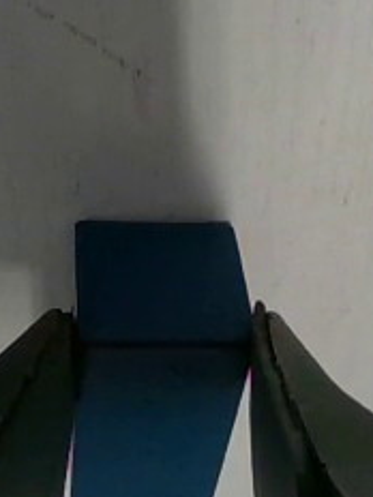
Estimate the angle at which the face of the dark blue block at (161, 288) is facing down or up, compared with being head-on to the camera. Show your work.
Normal (right, down, forward): x=0.13, y=-0.65, z=-0.75
Result: 38 degrees up
